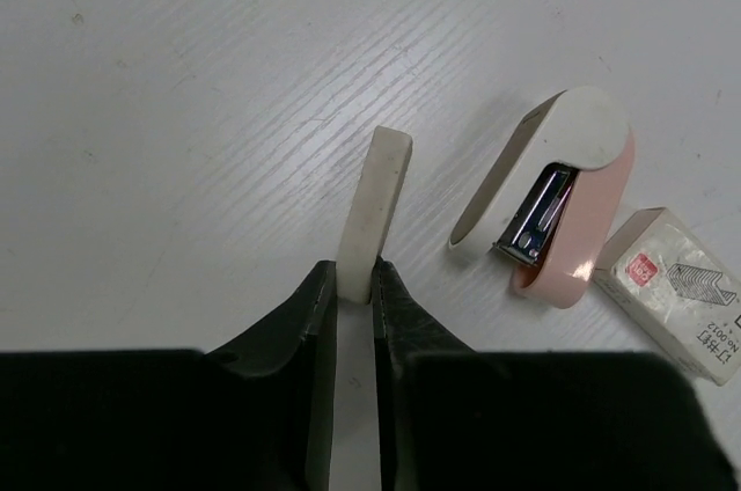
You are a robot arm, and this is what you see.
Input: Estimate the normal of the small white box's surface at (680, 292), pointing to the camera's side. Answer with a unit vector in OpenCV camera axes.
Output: [0.03, 0.01, -1.00]
